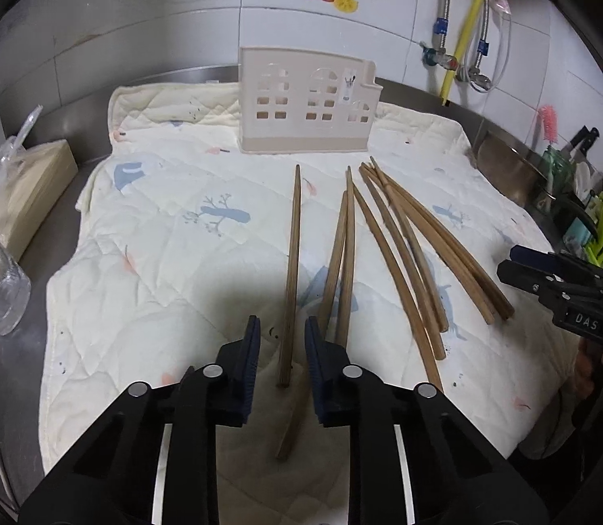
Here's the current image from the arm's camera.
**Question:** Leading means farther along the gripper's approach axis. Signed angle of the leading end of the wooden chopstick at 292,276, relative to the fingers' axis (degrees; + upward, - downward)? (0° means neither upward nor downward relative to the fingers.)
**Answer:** 33

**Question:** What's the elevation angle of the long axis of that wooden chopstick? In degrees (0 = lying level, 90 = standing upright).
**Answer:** 0 degrees.

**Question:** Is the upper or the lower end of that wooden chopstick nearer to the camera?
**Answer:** Lower.

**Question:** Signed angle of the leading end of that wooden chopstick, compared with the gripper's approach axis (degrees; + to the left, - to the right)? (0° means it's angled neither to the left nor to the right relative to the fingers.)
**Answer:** -6

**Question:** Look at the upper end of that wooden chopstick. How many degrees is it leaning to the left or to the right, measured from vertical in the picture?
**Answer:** 4 degrees right.

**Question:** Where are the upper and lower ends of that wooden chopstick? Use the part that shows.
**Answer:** 299,164 and 284,386

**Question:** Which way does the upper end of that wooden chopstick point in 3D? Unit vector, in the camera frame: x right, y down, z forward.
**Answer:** x=0.03, y=-0.75, z=0.66

